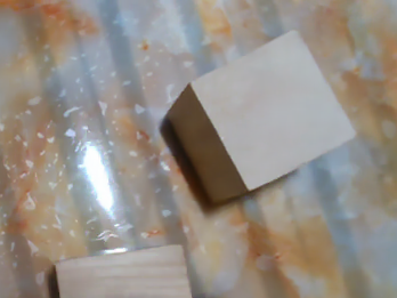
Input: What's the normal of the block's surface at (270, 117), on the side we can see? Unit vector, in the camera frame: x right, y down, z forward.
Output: [0.24, -0.18, -0.95]
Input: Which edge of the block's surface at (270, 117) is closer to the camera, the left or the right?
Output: the left edge
